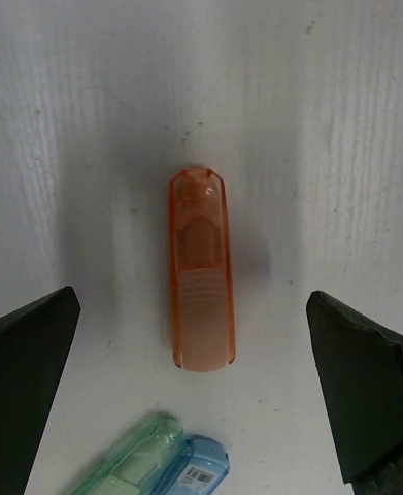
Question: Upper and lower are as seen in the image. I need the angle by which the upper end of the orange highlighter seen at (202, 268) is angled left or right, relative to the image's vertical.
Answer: 3 degrees left

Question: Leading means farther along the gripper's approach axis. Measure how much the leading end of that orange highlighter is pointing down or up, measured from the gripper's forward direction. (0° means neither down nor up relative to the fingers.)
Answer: 59 degrees up

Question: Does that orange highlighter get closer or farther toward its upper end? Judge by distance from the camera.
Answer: closer

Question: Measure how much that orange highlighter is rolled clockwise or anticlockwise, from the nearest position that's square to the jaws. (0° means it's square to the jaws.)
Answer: 4 degrees anticlockwise

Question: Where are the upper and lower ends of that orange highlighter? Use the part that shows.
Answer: (196, 166) and (208, 371)

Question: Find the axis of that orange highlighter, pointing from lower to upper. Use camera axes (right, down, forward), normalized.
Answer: x=-0.06, y=-0.95, z=-0.32

